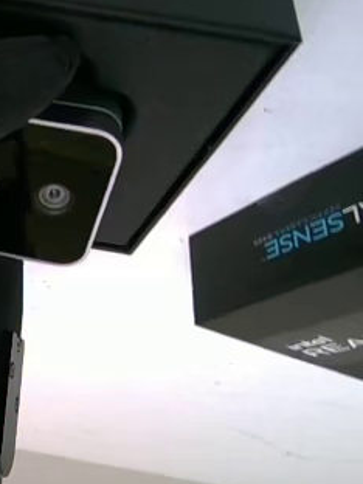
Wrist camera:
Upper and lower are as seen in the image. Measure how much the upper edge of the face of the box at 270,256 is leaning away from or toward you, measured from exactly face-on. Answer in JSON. {"direction": "away", "degrees": 16}
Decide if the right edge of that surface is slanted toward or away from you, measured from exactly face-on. toward
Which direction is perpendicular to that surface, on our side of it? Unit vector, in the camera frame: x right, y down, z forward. x=-0.72, y=-0.22, z=-0.65
